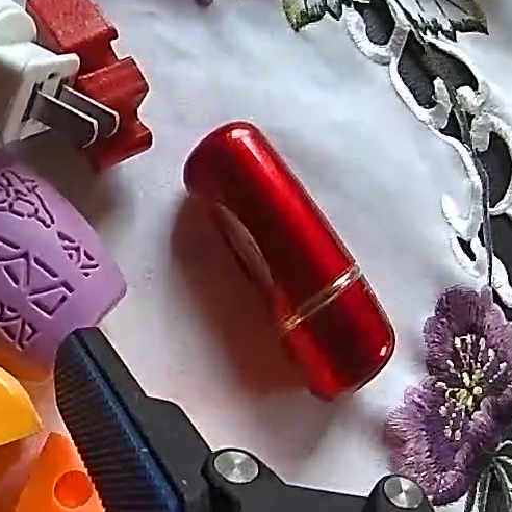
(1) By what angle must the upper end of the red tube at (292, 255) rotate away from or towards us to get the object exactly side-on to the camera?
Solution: turn it towards us by 4°
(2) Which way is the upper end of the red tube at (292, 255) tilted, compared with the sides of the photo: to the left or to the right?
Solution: left
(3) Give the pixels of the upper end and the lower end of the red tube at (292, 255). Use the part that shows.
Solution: (209, 133) and (363, 384)
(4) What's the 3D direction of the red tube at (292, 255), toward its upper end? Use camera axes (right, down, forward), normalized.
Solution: [-0.56, -0.82, 0.10]
